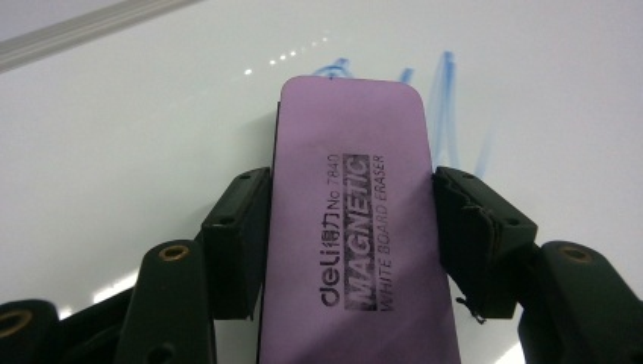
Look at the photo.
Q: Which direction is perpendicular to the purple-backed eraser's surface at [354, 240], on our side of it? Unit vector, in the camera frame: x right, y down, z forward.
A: (0.05, -0.41, -0.91)
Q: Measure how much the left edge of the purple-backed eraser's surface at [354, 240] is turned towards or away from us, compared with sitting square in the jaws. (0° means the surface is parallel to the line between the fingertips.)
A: towards us by 3°
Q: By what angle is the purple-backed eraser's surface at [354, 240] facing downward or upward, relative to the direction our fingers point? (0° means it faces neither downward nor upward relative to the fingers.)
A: upward by 43°
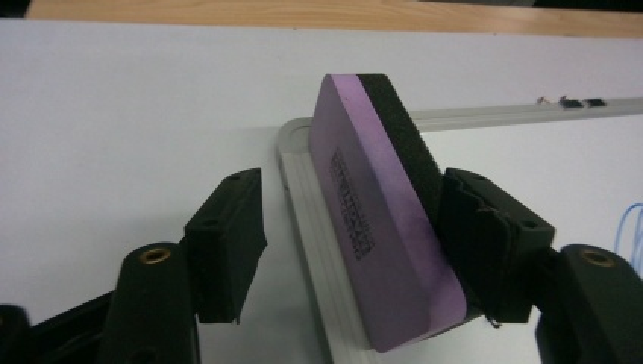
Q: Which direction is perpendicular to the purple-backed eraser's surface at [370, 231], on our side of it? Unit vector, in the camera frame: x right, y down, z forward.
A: (-0.93, 0.09, -0.36)
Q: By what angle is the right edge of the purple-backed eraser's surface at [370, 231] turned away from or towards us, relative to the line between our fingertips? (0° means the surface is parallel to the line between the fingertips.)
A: towards us by 68°
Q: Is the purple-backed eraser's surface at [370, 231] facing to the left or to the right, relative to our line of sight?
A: to the left
